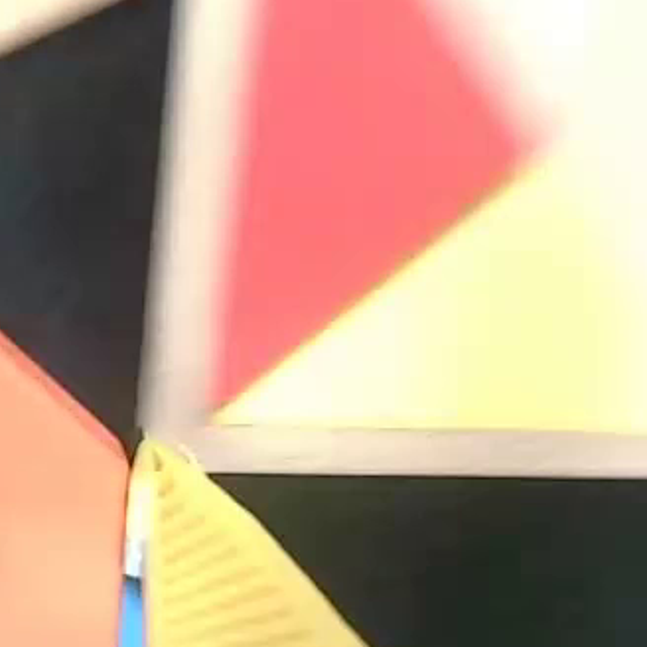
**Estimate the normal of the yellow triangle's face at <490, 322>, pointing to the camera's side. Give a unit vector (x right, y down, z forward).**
[0.34, 0.39, -0.86]

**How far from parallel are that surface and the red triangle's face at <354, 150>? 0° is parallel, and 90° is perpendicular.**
2°

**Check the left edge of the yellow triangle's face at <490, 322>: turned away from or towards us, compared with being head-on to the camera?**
Towards

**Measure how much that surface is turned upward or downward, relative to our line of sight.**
Down by 26°

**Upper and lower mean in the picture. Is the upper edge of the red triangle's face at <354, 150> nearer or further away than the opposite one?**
Nearer

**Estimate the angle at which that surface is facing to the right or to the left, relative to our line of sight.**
Right by 24°

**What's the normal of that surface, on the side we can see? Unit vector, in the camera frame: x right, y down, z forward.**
[0.37, 0.40, -0.84]

